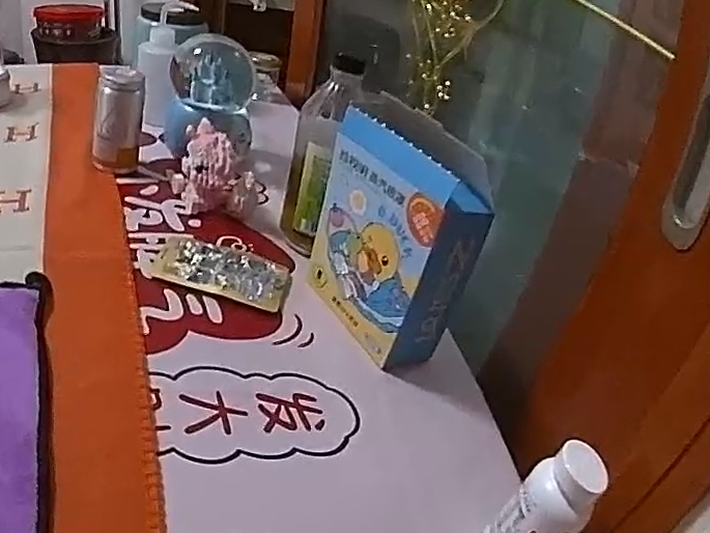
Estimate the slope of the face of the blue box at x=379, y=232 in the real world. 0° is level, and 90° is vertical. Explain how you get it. Normal (right, down, forward): [-0.73, 0.12, -0.67]
Up: [0.31, -0.81, -0.50]
Result: 89°
